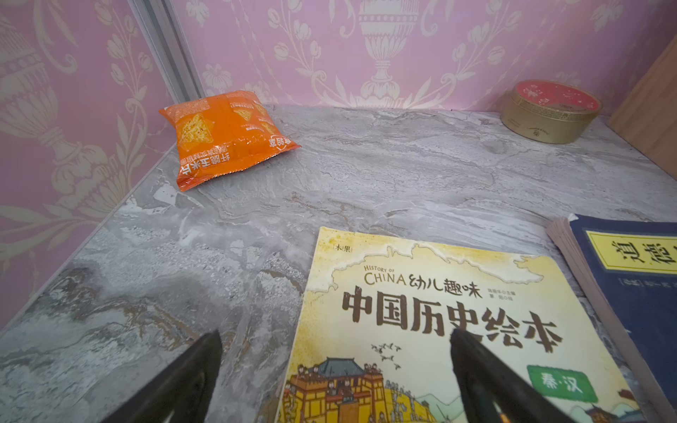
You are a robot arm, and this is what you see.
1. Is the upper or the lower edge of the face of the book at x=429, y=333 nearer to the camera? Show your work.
Normal (right, down, forward): x=0.00, y=-0.69, z=-0.72
Result: lower
